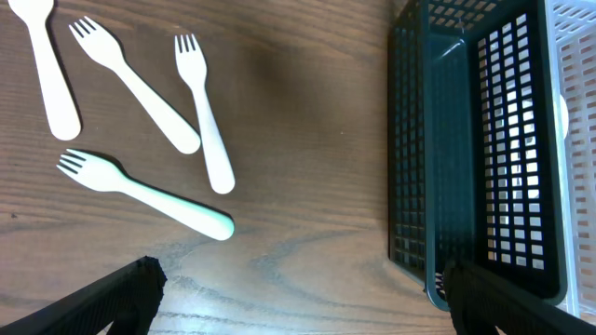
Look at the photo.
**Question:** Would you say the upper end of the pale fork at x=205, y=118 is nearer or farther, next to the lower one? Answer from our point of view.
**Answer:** farther

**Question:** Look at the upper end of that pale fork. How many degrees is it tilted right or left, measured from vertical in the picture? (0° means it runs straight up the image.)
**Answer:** left by 15 degrees

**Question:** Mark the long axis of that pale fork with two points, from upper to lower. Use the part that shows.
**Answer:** x=183, y=35 and x=226, y=193

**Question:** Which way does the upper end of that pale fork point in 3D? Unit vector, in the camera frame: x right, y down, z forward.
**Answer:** (-0.28, -0.96, 0.08)

